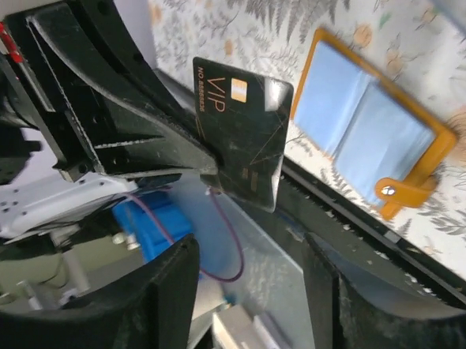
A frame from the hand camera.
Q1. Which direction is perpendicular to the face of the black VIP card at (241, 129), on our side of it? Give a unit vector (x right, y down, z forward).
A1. [-0.57, 0.50, -0.65]

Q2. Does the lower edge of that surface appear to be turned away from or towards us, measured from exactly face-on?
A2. away

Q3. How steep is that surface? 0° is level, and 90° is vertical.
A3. 24°

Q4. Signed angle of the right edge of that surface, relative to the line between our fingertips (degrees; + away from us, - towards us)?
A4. -32

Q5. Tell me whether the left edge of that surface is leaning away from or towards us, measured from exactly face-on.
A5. away

